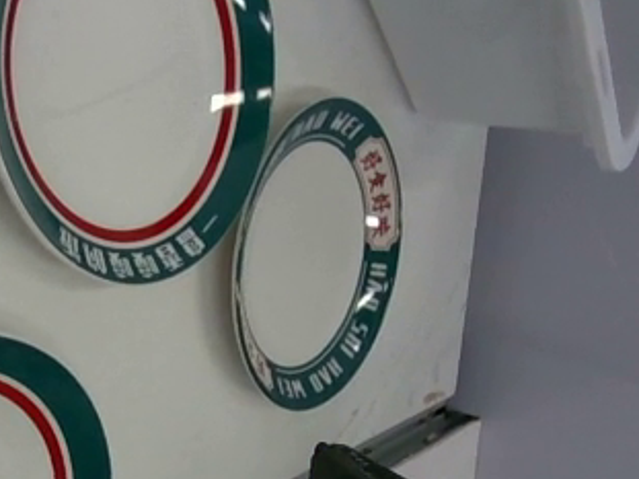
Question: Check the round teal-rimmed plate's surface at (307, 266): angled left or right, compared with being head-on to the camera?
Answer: Right

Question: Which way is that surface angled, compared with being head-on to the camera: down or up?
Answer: Down

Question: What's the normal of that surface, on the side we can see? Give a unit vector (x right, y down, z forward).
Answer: (0.84, 0.08, -0.54)

